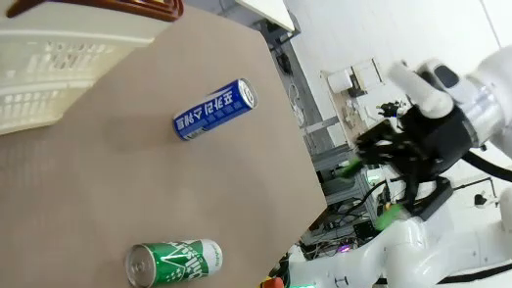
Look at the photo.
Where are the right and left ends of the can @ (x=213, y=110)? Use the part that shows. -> (x=253, y=89) and (x=175, y=131)
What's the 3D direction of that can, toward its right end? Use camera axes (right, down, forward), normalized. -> x=0.84, y=-0.37, z=-0.40
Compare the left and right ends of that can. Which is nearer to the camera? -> Right.
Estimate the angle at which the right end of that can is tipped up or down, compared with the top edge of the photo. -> 28° up.
